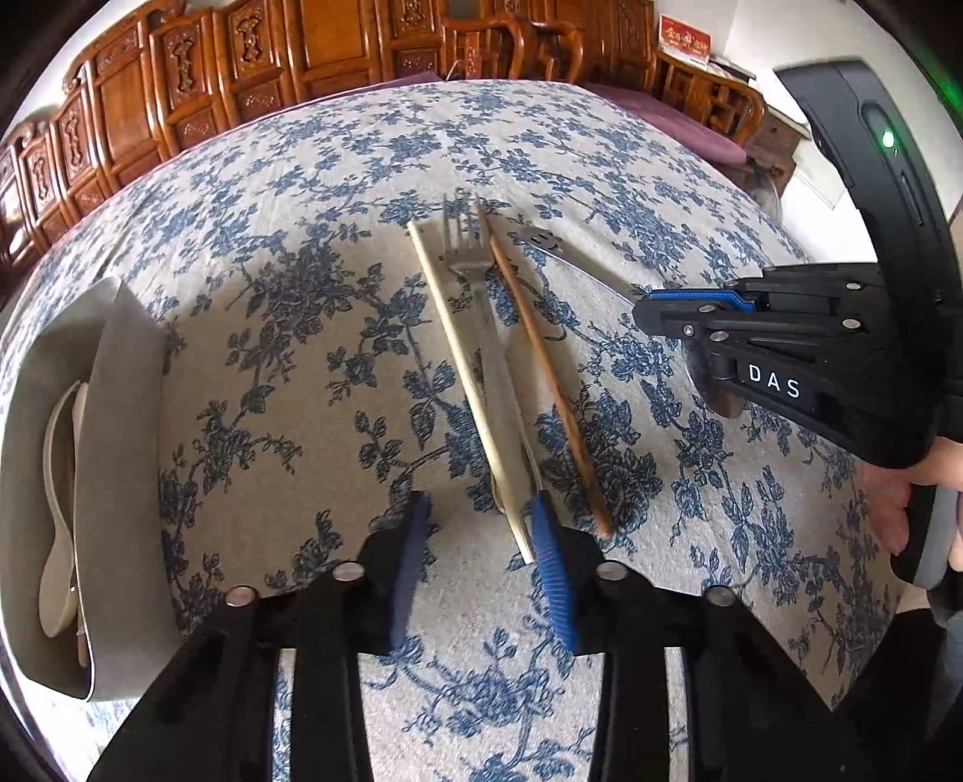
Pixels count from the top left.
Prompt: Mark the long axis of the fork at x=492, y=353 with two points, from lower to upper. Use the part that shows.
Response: x=527, y=516 and x=454, y=191

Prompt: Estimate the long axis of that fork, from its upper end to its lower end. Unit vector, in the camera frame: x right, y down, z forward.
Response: x=0.16, y=0.85, z=-0.50

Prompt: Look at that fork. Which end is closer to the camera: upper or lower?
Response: the lower end

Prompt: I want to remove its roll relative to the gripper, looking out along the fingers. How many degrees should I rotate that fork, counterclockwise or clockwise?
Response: turn it 13 degrees clockwise

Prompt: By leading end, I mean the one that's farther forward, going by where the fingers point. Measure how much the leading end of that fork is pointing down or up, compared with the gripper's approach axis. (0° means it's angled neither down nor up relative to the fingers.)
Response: 47 degrees up

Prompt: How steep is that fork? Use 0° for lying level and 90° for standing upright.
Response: 1 degree

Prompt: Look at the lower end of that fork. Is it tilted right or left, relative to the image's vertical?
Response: right

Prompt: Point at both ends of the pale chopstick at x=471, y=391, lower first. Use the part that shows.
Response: x=530, y=562 and x=412, y=220

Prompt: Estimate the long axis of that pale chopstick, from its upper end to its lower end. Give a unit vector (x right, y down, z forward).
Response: x=0.30, y=0.83, z=-0.47

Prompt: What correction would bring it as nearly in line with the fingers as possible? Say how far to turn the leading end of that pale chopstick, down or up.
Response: turn it 48 degrees down

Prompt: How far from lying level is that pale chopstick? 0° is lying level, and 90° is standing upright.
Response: 0 degrees

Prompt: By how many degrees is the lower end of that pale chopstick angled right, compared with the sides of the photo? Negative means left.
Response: 19

